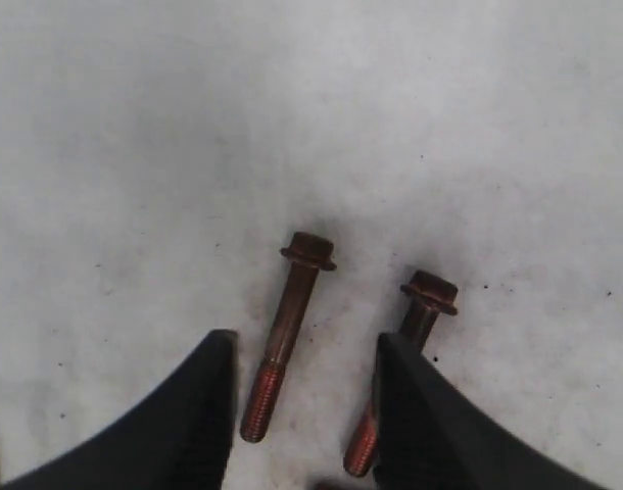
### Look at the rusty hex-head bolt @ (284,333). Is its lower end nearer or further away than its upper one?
further away

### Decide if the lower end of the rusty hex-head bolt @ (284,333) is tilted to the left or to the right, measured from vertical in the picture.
left

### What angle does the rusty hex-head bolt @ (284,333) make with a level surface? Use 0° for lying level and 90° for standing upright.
4°

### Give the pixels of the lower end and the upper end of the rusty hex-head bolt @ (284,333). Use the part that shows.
(250,442) and (315,236)

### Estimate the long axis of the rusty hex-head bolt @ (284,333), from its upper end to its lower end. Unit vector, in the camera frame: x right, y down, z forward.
[-0.30, 0.95, 0.10]

